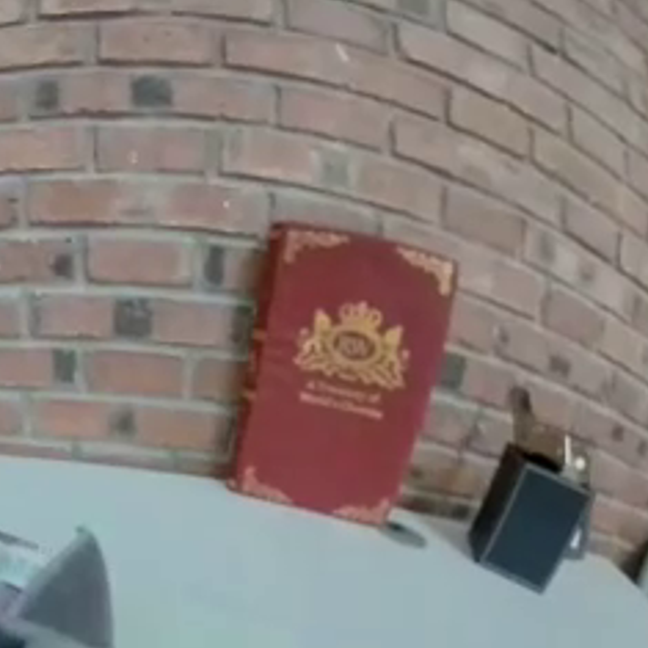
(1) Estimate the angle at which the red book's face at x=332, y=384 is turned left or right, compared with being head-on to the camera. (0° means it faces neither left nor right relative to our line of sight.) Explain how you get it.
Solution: Normal (right, down, forward): x=0.16, y=0.02, z=-0.99
Result: 10° right.
